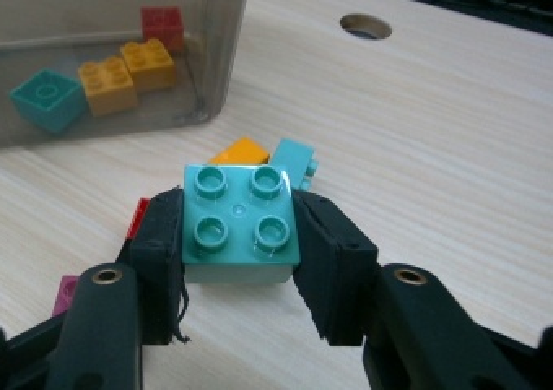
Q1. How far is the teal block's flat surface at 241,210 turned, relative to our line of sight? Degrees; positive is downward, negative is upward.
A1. -32

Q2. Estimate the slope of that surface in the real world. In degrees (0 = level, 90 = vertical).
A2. 4 degrees

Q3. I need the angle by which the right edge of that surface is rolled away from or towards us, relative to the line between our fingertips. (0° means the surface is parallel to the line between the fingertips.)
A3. towards by 2 degrees

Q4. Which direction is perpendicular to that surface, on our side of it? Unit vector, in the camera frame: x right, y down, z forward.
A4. (0.13, -0.57, -0.81)

